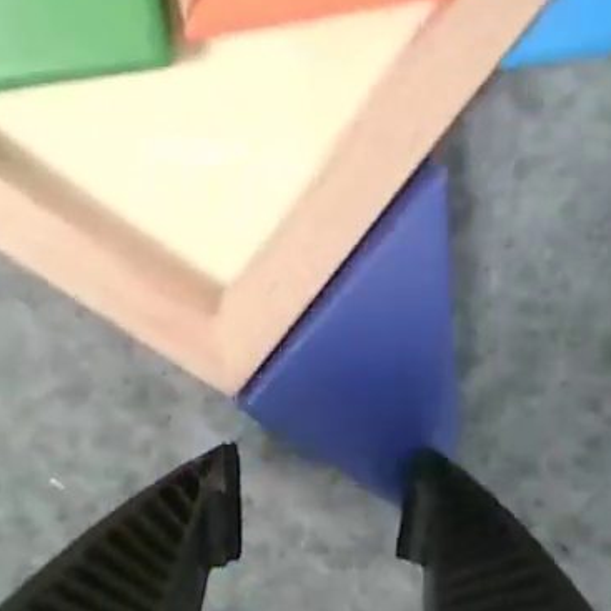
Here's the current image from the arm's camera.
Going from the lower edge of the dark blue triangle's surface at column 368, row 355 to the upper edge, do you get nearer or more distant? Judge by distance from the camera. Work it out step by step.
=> Normal (right, down, forward): [0.00, 0.36, -0.93]
Result: nearer
